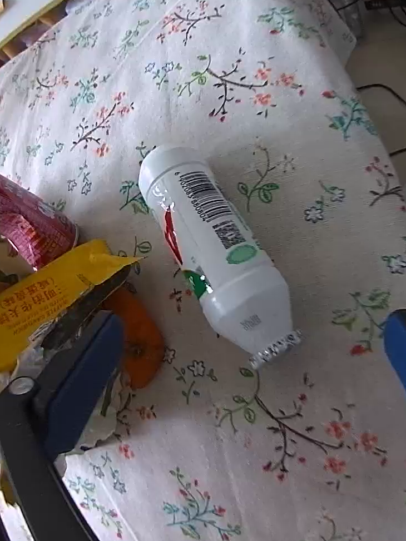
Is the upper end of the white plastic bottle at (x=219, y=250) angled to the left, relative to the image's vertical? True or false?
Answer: true
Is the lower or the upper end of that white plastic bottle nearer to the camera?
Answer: the lower end
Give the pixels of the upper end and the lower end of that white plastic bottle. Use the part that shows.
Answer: (x=158, y=146) and (x=283, y=352)
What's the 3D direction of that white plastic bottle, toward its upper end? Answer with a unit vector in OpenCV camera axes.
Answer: [-0.47, -0.82, 0.33]
